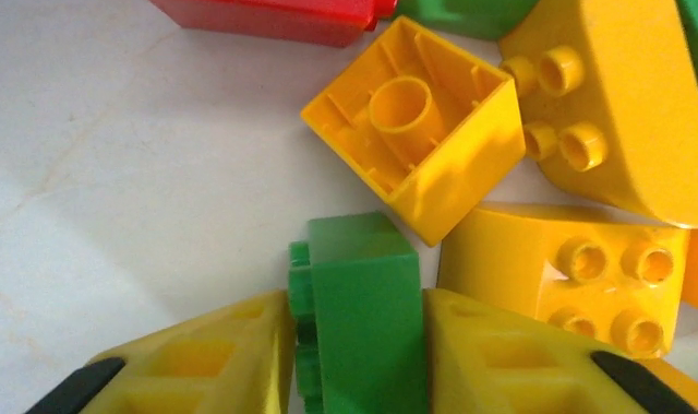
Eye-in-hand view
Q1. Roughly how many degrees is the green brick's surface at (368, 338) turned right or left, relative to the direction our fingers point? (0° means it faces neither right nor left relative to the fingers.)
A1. 5° right

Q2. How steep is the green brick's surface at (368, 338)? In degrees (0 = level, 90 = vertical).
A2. 5°

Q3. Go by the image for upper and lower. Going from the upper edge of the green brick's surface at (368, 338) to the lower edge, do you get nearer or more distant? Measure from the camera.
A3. More distant

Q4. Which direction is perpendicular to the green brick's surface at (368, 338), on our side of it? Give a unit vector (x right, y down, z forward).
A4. x=0.06, y=0.21, z=-0.98

